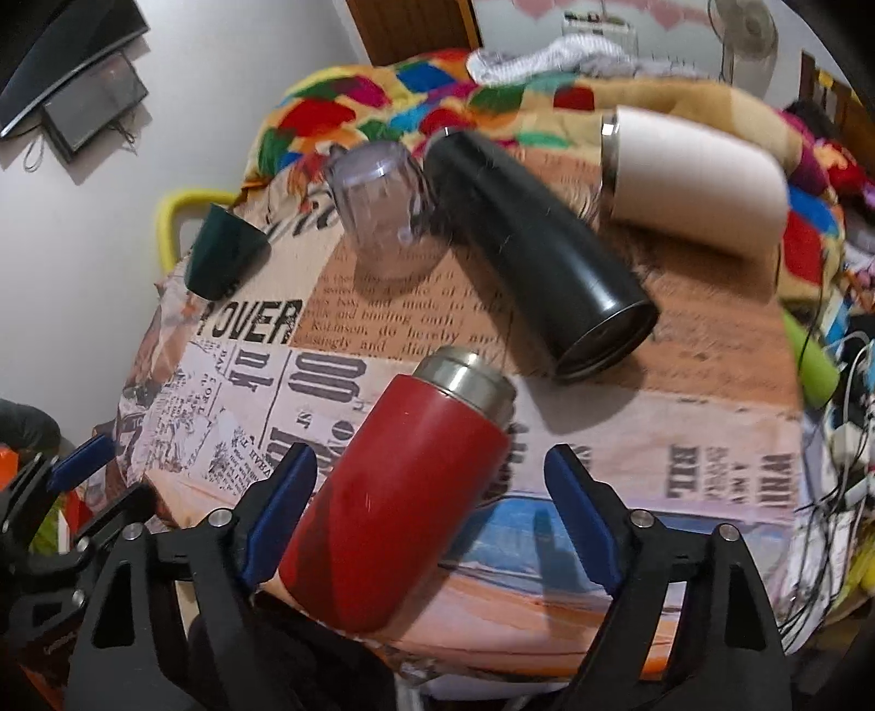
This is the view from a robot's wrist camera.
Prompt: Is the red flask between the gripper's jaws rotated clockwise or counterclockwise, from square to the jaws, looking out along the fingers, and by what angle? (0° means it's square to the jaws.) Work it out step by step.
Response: Ends: upper [480, 357]; lower [316, 618]
Axis, lower to upper (right, down, forward): (0.50, -0.82, 0.26)
Fingers: (-0.03, -0.24, 0.97)
Result: 35 degrees clockwise

